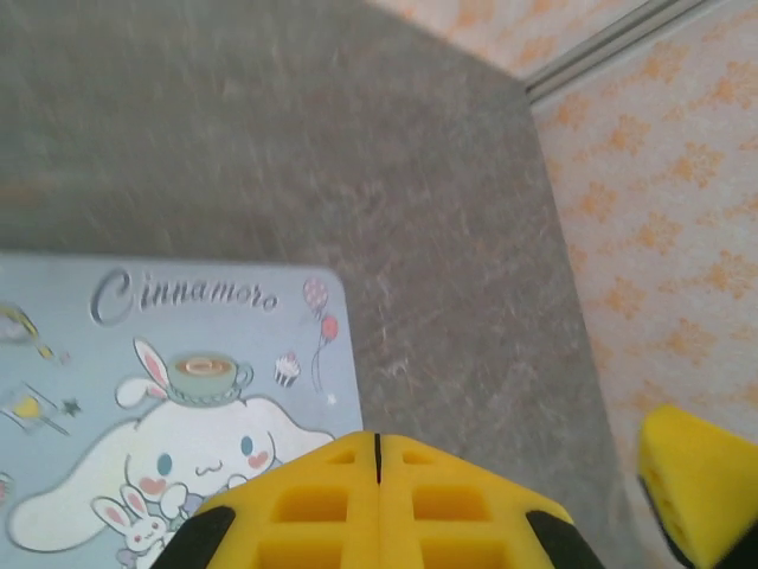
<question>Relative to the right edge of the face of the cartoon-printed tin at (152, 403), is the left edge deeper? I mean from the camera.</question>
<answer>Nope.</answer>
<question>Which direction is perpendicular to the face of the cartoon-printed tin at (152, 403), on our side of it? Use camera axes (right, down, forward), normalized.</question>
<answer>[0.66, -0.22, -0.72]</answer>
